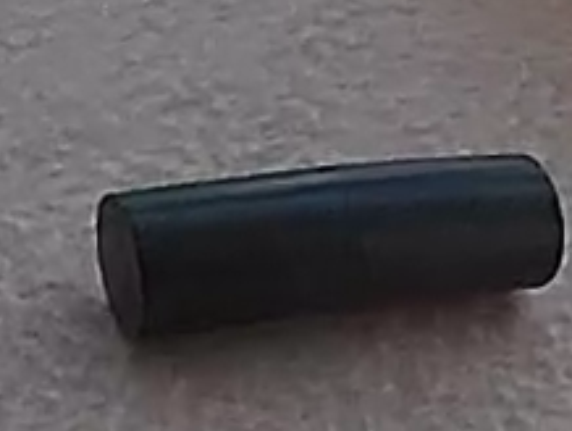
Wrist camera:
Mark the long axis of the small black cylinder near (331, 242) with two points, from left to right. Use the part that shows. (102, 278) and (561, 216)
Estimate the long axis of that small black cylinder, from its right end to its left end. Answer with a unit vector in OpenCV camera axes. [-0.92, 0.15, -0.35]
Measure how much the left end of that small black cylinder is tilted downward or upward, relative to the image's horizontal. 8° down
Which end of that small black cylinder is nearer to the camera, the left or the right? left
